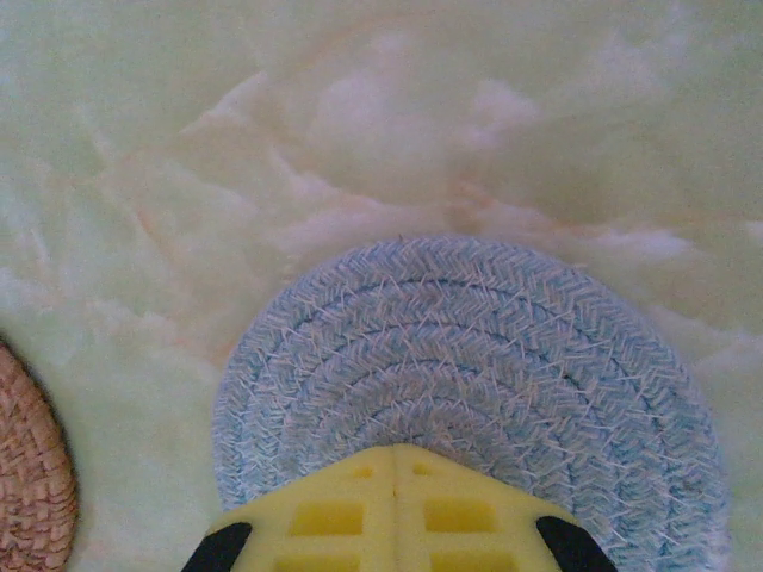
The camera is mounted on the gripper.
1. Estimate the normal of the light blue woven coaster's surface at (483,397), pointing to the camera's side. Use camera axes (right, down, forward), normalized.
[-0.23, 0.19, -0.96]
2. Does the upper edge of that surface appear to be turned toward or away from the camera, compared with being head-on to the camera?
Toward the camera.
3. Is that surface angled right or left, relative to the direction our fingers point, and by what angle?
13 degrees left.
